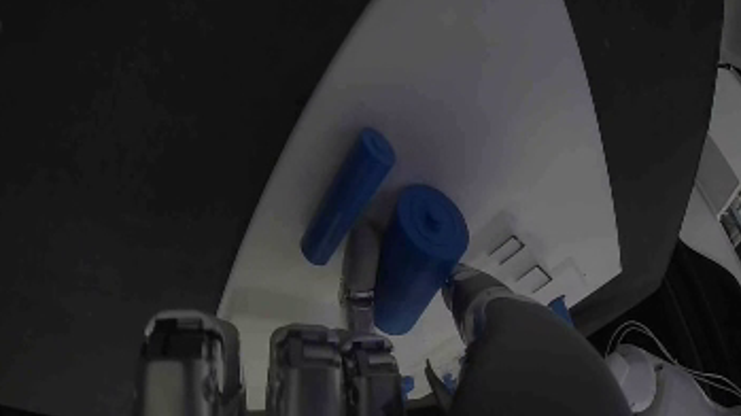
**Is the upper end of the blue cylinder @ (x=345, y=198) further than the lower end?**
no

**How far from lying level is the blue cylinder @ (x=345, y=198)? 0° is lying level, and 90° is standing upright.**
2°

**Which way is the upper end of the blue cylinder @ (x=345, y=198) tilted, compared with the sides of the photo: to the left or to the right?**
to the right

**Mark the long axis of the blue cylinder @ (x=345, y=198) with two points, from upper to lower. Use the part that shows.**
(x=384, y=137) and (x=309, y=261)

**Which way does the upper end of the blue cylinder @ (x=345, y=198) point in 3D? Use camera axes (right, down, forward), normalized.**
x=0.54, y=-0.63, z=-0.55

